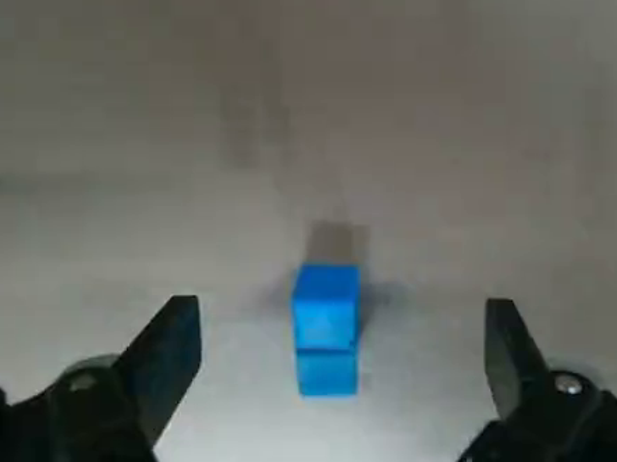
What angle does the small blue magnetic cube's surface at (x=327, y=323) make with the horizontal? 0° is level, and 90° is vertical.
2°
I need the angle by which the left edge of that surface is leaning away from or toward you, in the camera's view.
8° away
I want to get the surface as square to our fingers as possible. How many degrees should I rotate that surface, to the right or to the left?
turn it 1° right
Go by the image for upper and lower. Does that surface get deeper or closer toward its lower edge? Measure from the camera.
deeper
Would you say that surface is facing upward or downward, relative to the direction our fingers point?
down
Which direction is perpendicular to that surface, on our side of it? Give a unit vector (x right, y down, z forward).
(-0.14, 0.53, -0.84)
